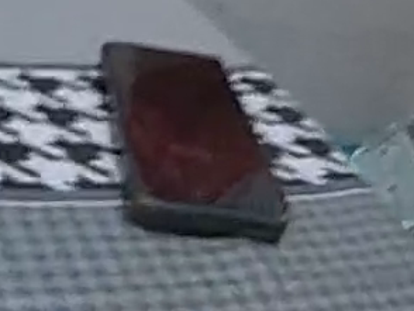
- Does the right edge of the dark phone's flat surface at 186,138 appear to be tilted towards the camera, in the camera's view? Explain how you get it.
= Normal (right, down, forward): [0.26, -0.85, -0.47]
Result: No
